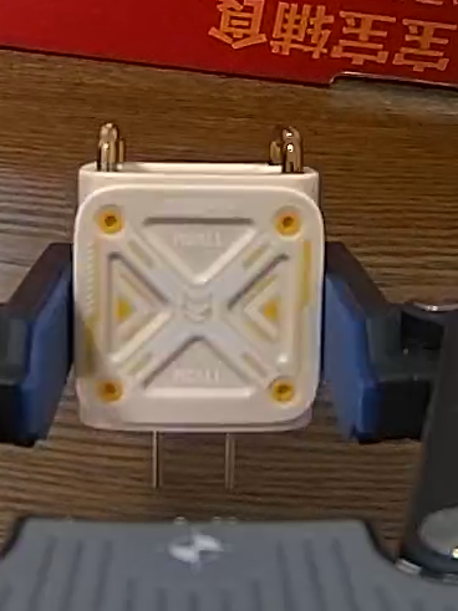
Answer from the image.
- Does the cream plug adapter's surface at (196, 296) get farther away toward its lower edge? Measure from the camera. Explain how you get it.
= Normal (right, down, forward): [0.08, 0.25, -0.96]
Result: yes
